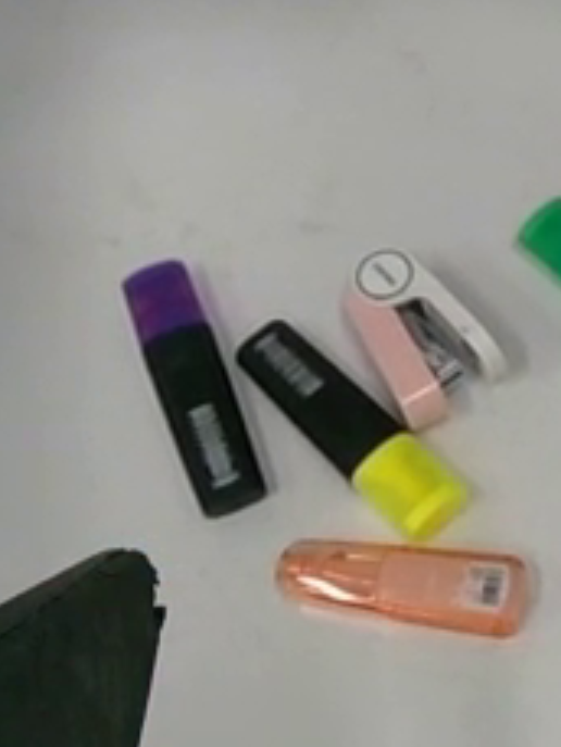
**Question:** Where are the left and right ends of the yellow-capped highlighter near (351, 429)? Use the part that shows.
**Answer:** (254, 333) and (447, 524)

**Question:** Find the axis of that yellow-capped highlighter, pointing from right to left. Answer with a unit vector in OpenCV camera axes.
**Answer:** [-0.59, -0.59, 0.55]

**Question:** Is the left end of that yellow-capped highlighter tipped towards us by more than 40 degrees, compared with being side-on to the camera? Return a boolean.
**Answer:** False

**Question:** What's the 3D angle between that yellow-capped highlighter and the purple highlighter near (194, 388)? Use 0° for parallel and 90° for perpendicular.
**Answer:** 19 degrees

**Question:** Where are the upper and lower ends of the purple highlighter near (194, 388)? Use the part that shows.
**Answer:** (148, 266) and (239, 508)

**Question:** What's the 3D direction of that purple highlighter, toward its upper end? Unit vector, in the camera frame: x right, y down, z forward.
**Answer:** [-0.32, -0.80, 0.51]

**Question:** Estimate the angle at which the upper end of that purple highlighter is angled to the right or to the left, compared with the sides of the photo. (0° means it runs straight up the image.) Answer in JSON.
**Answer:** {"direction": "left", "degrees": 21}

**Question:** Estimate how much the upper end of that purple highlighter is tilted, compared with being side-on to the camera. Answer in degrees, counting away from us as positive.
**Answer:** 31

